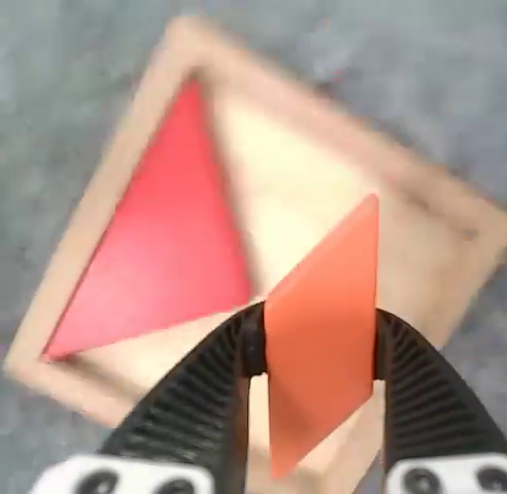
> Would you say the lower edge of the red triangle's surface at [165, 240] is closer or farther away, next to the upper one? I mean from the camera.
Farther away
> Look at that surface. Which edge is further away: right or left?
The left edge
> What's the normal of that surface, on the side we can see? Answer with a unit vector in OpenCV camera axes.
x=-0.13, y=0.19, z=-0.97
